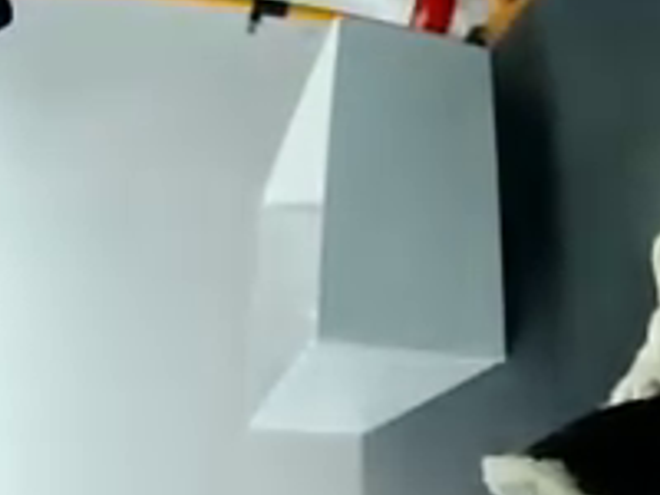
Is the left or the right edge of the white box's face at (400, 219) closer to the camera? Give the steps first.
Normal (right, down, forward): x=0.26, y=-0.38, z=-0.89
Result: left

